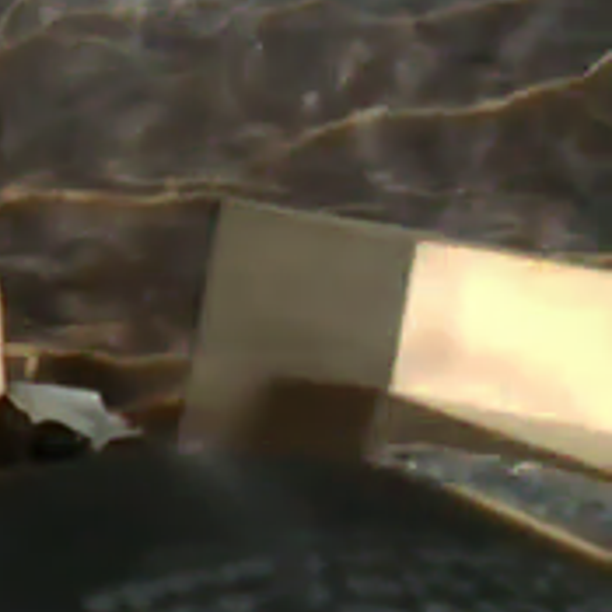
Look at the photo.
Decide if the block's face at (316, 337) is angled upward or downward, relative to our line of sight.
up
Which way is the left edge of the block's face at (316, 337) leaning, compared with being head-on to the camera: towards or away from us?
away
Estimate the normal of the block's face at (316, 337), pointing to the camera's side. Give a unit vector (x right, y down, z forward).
x=-0.78, y=-0.15, z=-0.61
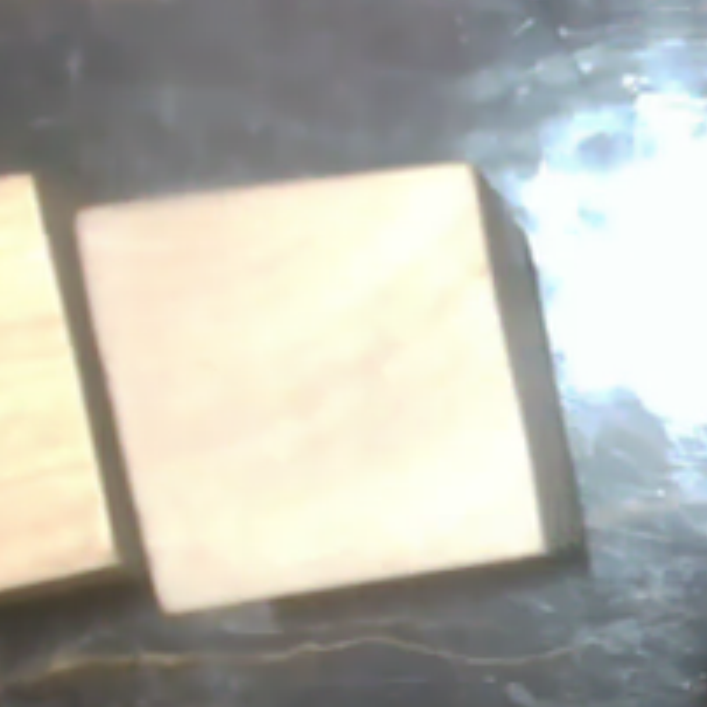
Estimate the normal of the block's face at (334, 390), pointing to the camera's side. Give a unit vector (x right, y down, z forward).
x=-0.22, y=-0.08, z=-0.97
